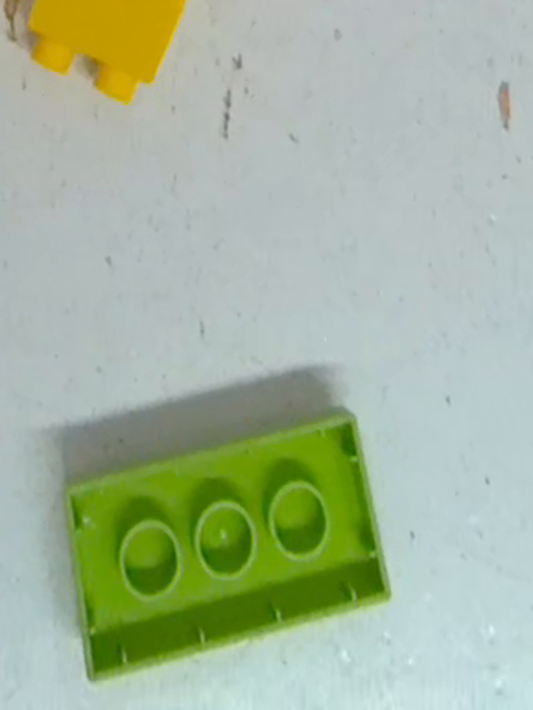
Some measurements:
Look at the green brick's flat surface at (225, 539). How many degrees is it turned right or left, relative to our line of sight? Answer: right by 9 deg
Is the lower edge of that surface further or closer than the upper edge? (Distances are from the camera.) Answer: further
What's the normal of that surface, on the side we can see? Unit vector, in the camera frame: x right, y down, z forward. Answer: [0.18, 0.13, -0.98]
